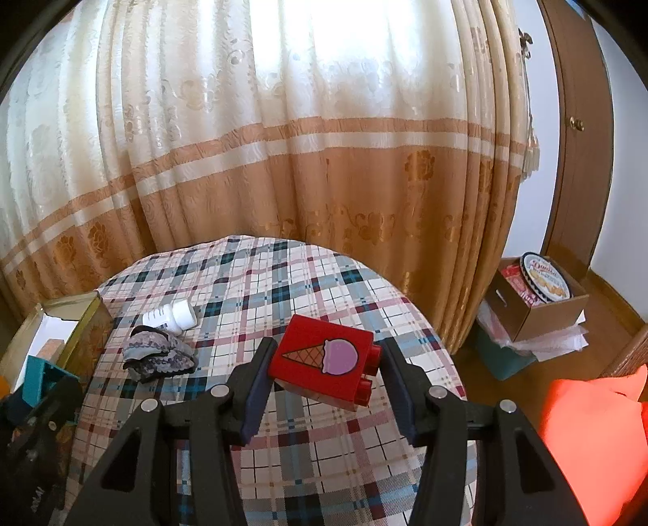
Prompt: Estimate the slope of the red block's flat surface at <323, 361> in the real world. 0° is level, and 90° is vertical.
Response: 15 degrees

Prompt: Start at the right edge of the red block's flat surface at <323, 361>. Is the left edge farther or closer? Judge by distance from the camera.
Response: Farther

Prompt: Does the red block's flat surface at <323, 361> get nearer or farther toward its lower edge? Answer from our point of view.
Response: Nearer

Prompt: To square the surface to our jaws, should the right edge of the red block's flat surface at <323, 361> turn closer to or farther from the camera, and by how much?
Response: Turn it farther from the camera by 8 degrees

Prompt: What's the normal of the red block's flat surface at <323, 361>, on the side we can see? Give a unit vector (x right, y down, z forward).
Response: [-0.14, -0.67, -0.73]

